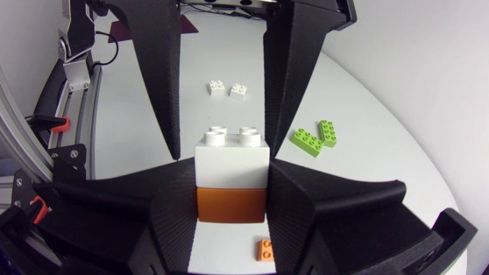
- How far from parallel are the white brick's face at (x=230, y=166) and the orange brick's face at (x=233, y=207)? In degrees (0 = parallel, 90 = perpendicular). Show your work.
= Normal (right, down, forward): x=0.05, y=0.17, z=-0.98
Other normal: x=0.05, y=0.23, z=-0.97
Result: 4°
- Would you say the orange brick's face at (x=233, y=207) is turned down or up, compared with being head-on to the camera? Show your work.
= Normal (right, down, forward): x=0.05, y=0.23, z=-0.97
Result: down
